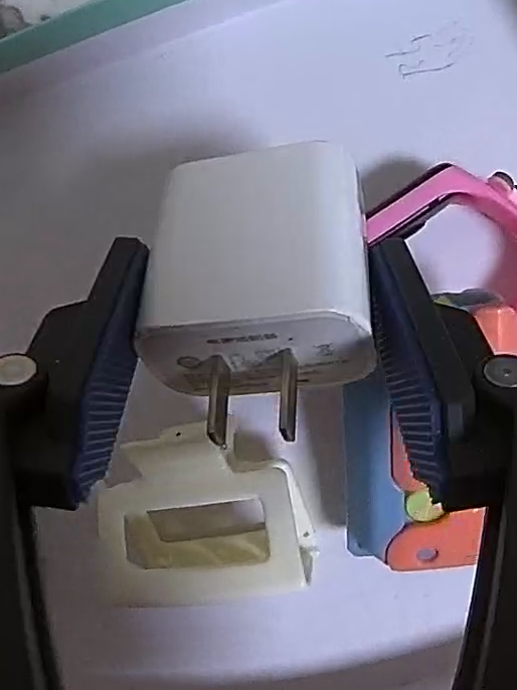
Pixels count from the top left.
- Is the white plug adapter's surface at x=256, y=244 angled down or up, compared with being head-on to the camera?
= Up.
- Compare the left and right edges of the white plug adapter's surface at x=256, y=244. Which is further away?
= The left edge.
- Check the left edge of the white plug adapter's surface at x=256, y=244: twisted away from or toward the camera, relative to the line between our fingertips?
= Away from the camera.
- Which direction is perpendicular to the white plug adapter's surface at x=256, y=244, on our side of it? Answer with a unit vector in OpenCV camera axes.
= (-0.14, -0.40, -0.91)
